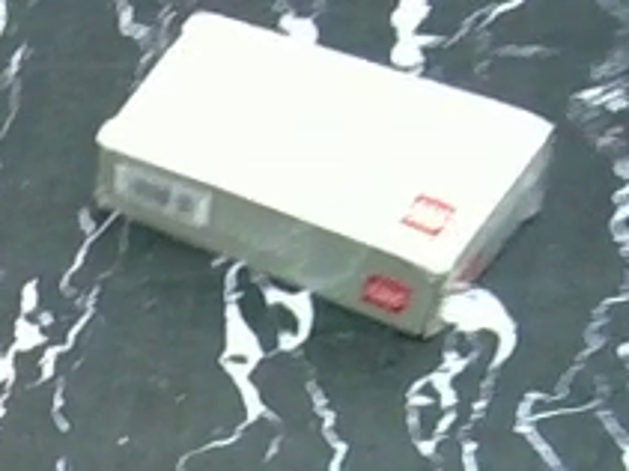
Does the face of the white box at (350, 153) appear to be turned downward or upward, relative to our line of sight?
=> Upward
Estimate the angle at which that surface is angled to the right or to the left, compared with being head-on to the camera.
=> To the right by 7°
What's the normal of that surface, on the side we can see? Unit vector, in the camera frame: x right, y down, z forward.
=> [0.09, -0.59, -0.81]
